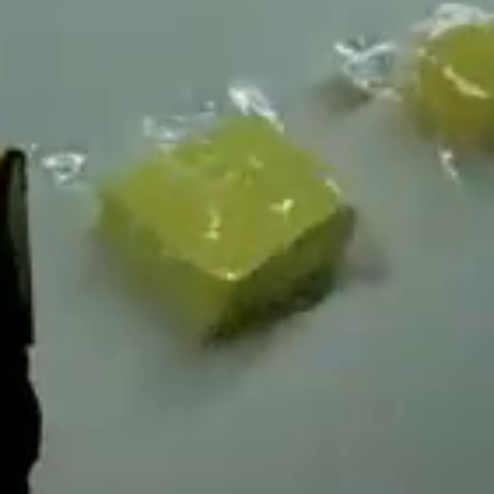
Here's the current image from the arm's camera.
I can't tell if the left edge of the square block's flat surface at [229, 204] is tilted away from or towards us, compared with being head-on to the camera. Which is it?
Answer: Towards us
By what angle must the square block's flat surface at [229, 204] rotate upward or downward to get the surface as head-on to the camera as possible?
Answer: Turn it downward by 39°
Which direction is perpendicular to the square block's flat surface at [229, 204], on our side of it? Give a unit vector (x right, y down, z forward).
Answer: x=0.17, y=-0.58, z=-0.79
